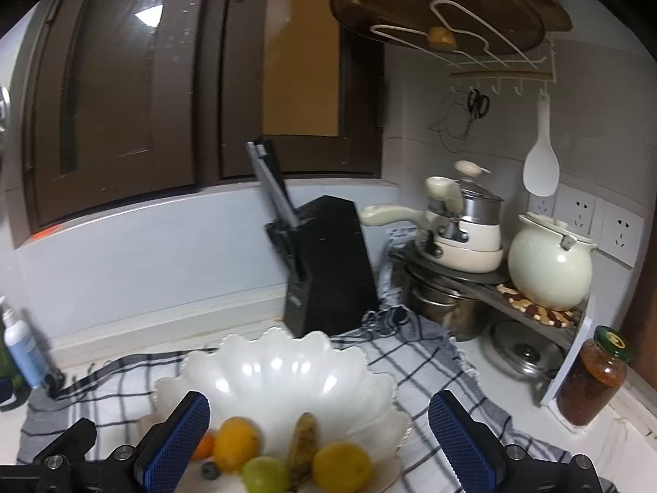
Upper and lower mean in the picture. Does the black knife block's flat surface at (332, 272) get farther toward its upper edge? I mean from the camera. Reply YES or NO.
NO
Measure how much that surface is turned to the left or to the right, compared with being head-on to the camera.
31° right
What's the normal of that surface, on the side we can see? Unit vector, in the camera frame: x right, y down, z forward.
[0.47, 0.26, -0.84]
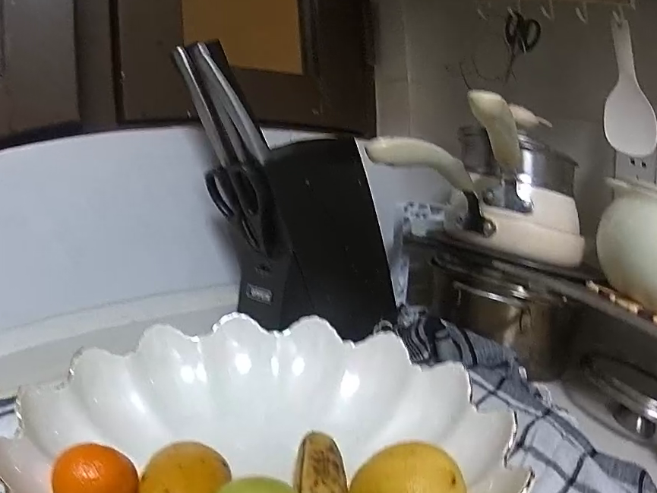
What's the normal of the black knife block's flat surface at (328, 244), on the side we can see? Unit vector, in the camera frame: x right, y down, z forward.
[0.60, 0.12, -0.79]
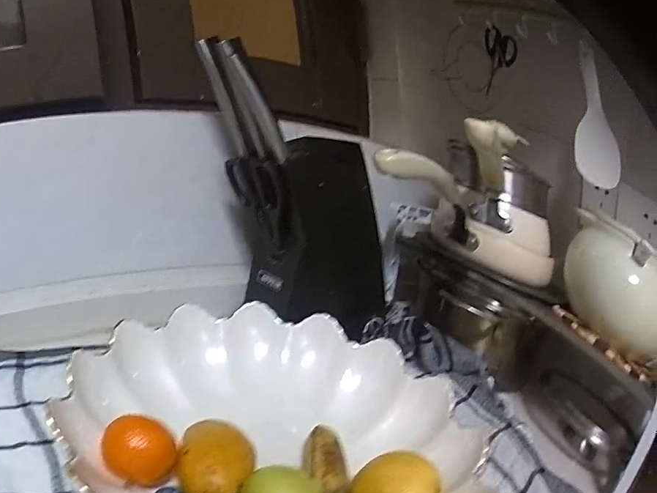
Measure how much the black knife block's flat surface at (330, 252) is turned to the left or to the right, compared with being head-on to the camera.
40° right
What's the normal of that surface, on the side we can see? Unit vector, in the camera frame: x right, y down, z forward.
[0.62, 0.23, -0.75]
